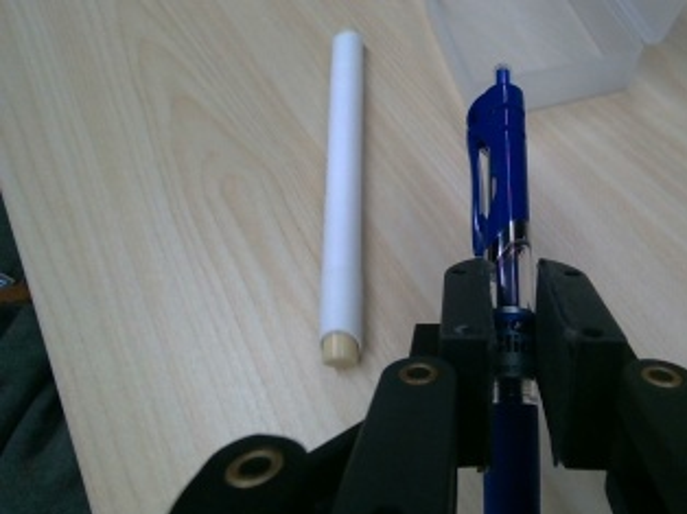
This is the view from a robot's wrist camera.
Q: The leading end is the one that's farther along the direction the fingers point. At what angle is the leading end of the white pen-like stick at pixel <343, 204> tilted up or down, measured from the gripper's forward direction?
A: 44° up.
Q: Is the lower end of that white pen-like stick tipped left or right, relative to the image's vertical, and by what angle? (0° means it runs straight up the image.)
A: 1° left.
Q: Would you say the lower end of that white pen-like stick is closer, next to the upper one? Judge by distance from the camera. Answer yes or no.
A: Yes.
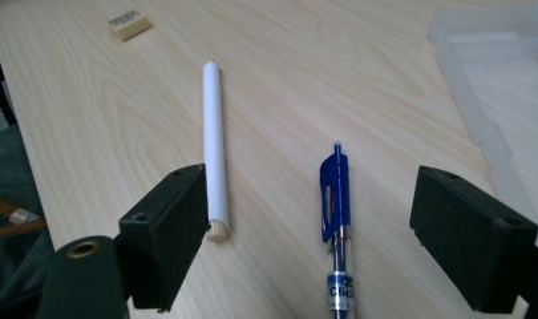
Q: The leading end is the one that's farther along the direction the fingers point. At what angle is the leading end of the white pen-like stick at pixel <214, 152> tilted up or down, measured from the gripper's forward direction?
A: 36° up.
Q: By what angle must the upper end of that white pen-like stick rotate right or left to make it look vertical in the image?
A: Turn it 3° right.
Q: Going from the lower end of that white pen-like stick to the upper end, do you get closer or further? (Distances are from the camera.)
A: Further.
